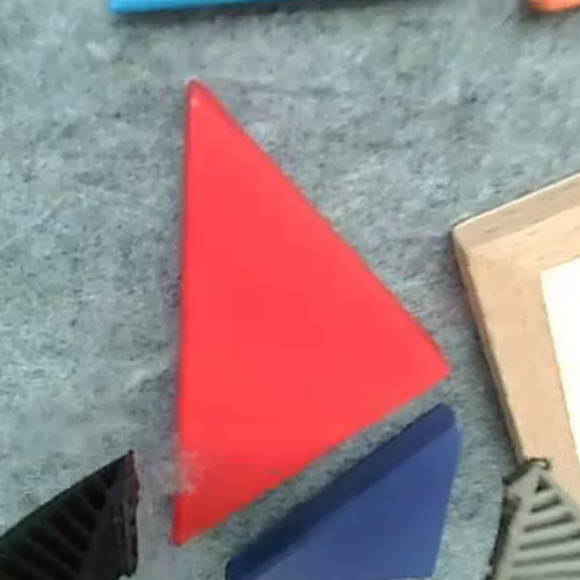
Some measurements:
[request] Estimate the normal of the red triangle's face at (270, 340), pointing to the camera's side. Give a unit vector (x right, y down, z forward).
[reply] x=0.14, y=0.53, z=-0.84
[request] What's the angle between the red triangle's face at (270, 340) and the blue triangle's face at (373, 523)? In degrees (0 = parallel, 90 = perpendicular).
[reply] 1°
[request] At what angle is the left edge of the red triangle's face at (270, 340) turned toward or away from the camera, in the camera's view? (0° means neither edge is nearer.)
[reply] 8° toward
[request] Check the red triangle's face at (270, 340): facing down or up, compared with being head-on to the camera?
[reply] down
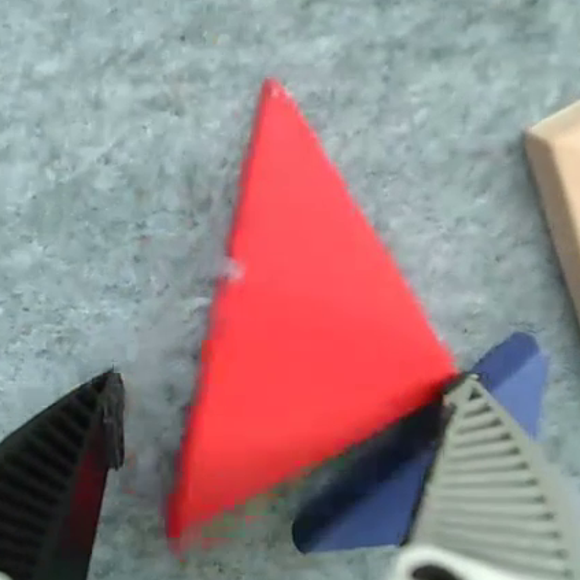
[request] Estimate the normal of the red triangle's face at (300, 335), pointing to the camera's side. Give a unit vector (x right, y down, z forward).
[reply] x=0.16, y=0.38, z=-0.91
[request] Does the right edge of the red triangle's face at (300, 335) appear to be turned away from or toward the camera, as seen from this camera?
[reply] away
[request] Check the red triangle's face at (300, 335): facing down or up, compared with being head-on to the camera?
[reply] down
